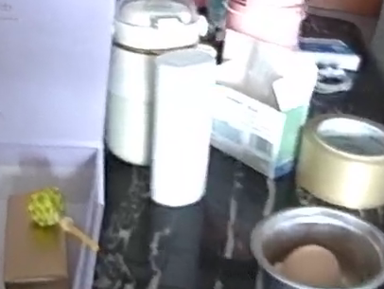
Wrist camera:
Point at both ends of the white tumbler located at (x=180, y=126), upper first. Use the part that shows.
(x=187, y=46) and (x=175, y=206)
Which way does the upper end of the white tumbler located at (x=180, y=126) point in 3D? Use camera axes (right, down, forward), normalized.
x=0.08, y=-0.88, z=-0.47
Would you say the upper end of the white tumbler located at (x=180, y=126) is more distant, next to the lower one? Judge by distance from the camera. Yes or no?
No
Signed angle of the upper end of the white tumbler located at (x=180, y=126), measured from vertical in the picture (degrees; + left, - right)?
-4
